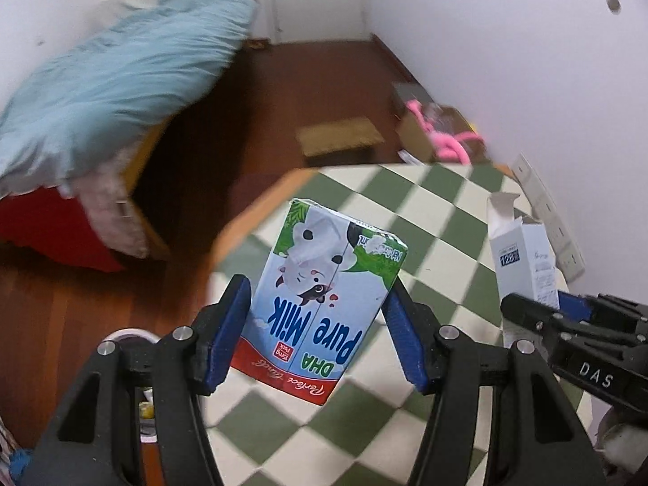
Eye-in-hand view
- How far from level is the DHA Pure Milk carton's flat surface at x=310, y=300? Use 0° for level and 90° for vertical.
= 30°
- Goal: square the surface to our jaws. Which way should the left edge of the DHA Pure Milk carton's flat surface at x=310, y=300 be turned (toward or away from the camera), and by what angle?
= Turn it toward the camera by 8°
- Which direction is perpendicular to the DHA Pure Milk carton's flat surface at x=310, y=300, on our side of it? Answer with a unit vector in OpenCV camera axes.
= (-0.09, -0.01, -1.00)
